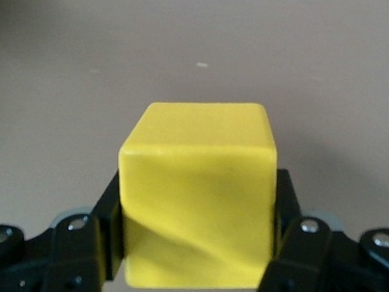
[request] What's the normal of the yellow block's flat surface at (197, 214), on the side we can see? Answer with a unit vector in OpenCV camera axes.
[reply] [-0.07, 0.35, -0.93]
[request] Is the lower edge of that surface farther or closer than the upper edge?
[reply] farther
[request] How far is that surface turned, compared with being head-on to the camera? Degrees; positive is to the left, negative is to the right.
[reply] 4
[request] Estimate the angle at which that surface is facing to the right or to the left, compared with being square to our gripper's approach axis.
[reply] to the right by 1°
